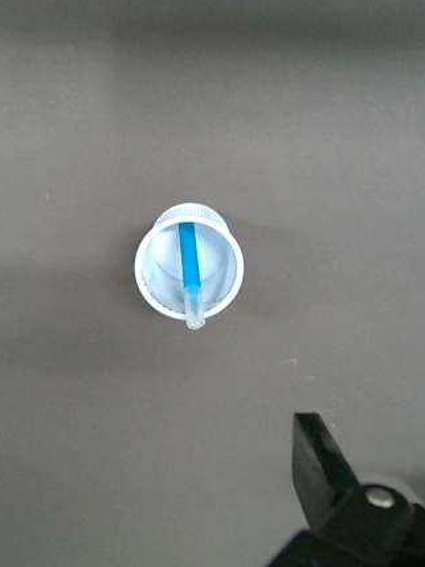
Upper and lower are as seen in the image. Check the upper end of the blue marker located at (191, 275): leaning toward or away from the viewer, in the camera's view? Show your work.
Ends: upper (186, 222); lower (196, 329)
Axis, lower to upper (right, down, forward): x=-0.10, y=-0.84, z=0.54
Result: Away from the viewer
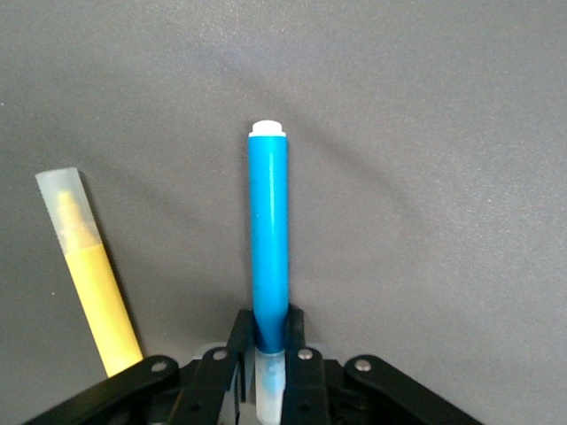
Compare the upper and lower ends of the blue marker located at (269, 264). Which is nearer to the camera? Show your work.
Ends: upper (269, 120); lower (270, 424)
Axis, lower to upper (right, down, forward): x=0.00, y=-0.99, z=-0.17
Result: The upper end
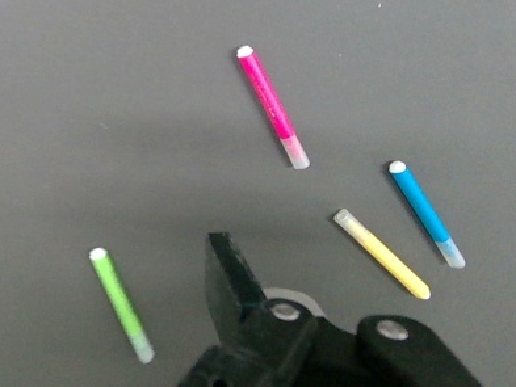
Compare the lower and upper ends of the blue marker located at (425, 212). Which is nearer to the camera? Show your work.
Ends: upper (393, 161); lower (460, 268)
Axis, lower to upper (right, down, forward): x=-0.48, y=-0.73, z=-0.49
Result: The upper end
